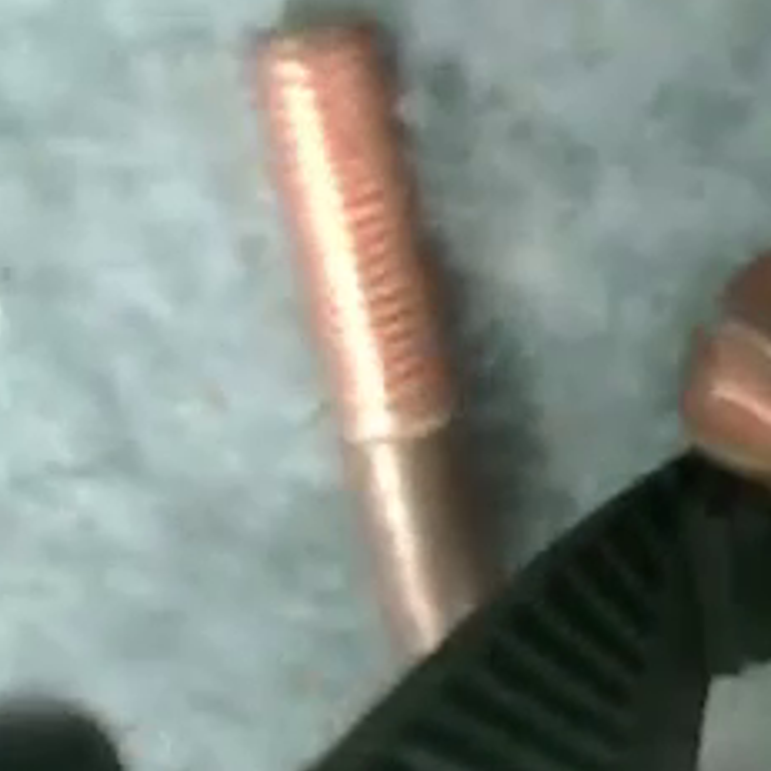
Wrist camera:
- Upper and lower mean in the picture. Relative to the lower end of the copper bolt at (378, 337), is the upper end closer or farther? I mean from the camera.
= closer
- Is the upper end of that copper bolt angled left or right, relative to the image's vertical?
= left
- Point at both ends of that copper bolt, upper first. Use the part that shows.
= (310, 25) and (444, 648)
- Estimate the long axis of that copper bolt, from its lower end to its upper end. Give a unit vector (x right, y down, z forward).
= x=-0.20, y=-0.89, z=-0.42
